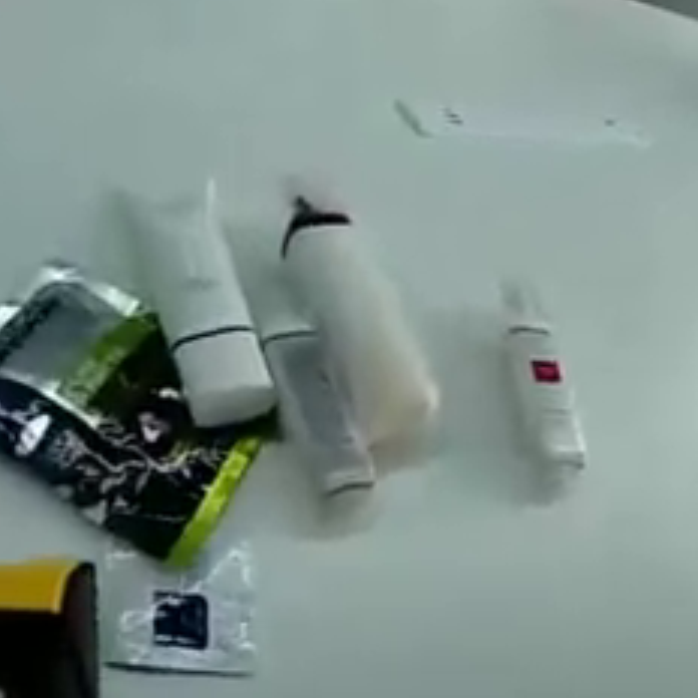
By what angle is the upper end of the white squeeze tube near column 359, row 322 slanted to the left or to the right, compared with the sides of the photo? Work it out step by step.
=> Ends: upper column 303, row 192; lower column 418, row 451
Result: 24 deg to the left
